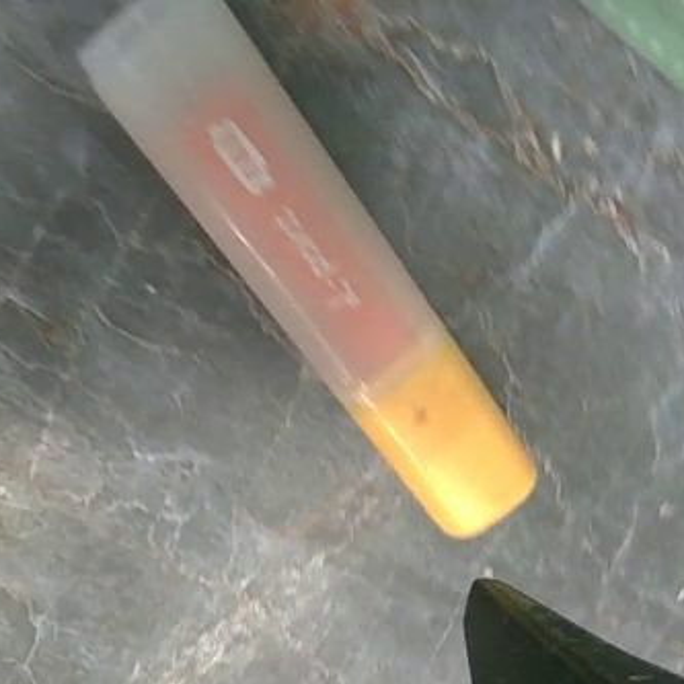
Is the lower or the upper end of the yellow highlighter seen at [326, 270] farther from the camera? the lower end
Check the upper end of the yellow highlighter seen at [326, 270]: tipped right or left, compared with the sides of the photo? left
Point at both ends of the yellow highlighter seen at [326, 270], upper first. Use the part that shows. [128, 4] and [506, 516]
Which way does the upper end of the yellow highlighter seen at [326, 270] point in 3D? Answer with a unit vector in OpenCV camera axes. (-0.56, -0.73, -0.38)
